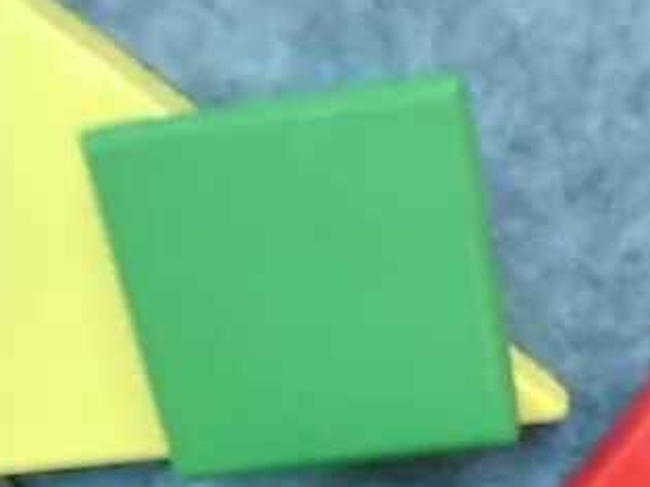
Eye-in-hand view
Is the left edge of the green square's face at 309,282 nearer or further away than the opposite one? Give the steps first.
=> Normal (right, down, forward): (-0.24, 0.21, -0.95)
Result: further away
